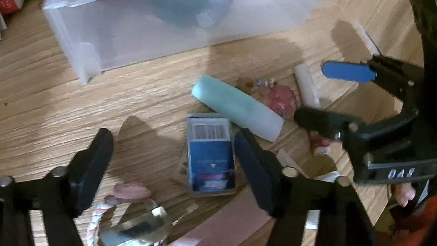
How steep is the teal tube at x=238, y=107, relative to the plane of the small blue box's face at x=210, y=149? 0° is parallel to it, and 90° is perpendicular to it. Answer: 0 degrees
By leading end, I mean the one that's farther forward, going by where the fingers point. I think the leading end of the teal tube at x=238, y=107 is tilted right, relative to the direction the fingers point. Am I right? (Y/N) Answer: N
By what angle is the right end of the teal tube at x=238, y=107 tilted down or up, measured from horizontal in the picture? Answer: 30 degrees down
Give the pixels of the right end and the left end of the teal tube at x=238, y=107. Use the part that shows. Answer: x=280, y=132 and x=195, y=82
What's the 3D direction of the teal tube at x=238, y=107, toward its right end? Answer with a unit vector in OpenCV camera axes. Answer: (0.86, 0.51, -0.02)
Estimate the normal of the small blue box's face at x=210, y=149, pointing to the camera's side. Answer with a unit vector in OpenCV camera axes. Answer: (0.22, -0.40, -0.89)
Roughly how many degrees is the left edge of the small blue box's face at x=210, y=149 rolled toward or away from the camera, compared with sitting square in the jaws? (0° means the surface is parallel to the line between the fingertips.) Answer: 1 degree toward the camera
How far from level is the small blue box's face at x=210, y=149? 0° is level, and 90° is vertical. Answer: 1 degree
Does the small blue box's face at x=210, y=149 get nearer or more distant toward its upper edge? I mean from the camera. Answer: more distant
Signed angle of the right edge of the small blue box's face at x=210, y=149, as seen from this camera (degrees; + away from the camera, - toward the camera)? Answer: 12
